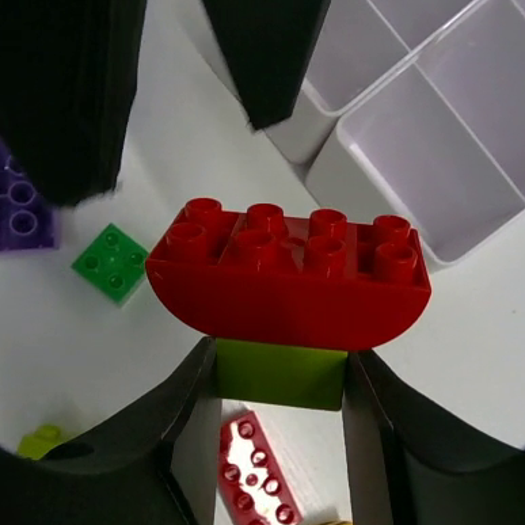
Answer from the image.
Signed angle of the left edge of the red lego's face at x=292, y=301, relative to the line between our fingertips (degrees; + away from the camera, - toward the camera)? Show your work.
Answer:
Normal (right, down, forward): [-0.15, 0.56, -0.81]
Line between the fingertips: [1.00, -0.01, -0.05]
Result: 6
